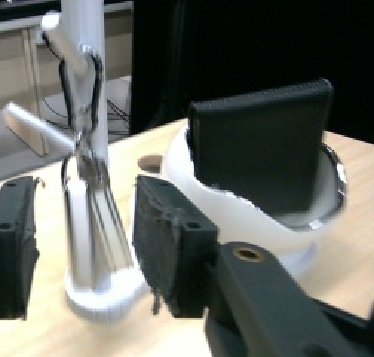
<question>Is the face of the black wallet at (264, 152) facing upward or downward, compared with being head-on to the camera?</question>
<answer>Downward.</answer>
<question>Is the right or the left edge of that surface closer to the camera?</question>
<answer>The left edge.</answer>
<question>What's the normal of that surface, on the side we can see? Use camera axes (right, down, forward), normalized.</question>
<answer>x=0.35, y=0.39, z=-0.85</answer>
